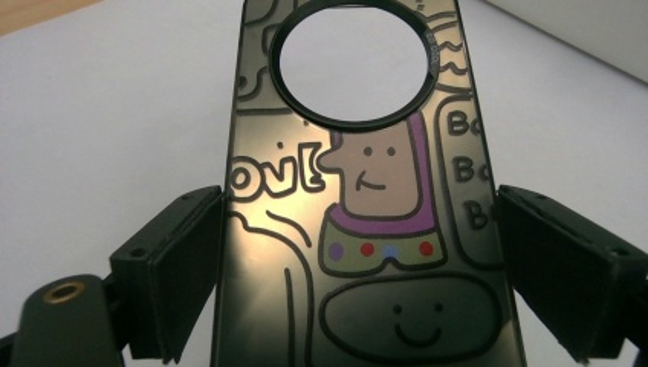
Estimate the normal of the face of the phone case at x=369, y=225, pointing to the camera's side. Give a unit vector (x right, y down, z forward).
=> (-0.01, -0.33, -0.94)
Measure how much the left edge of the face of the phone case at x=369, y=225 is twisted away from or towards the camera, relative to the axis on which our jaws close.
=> away from the camera by 1 degree
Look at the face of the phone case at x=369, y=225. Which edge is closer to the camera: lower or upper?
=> the lower edge
